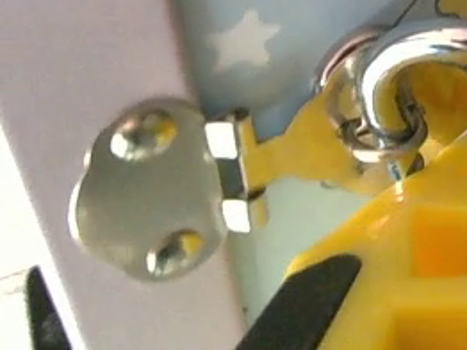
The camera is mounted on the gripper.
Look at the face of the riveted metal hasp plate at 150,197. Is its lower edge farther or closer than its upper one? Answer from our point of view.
farther
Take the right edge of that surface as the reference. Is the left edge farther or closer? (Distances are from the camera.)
closer
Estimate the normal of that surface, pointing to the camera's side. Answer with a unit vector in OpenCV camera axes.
x=0.27, y=0.57, z=-0.78
